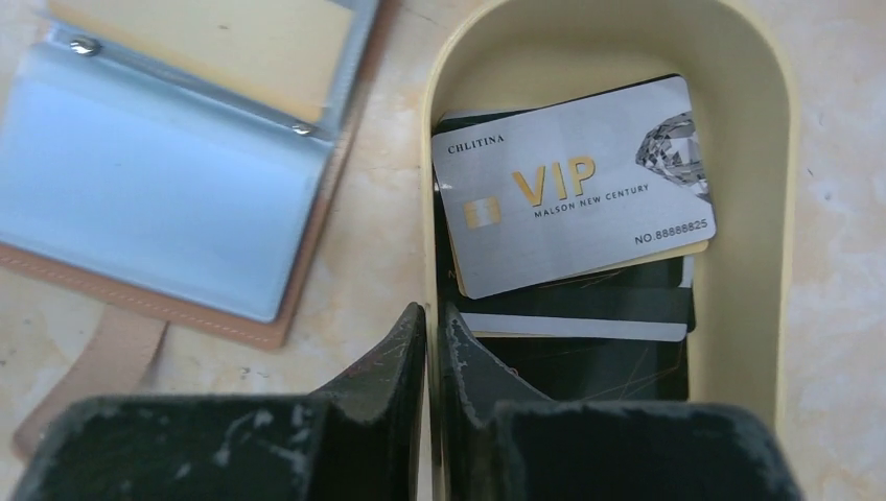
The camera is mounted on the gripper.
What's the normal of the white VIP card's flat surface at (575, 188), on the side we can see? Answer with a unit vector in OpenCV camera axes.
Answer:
x=0.03, y=0.04, z=-1.00
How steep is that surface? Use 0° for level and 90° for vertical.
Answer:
7 degrees
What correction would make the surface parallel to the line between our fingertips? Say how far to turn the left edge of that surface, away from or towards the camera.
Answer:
turn it 1 degree away from the camera
